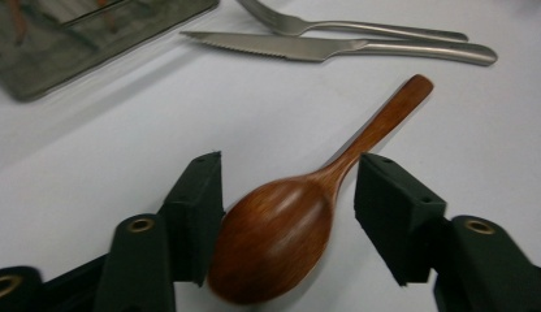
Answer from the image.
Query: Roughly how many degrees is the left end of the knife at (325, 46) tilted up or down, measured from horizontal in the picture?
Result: Up by 2°
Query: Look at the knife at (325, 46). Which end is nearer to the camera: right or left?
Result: The left end
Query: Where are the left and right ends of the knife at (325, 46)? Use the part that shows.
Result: (181, 42) and (498, 52)
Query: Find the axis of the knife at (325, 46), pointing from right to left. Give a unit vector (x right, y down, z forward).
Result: (-0.99, 0.03, -0.17)
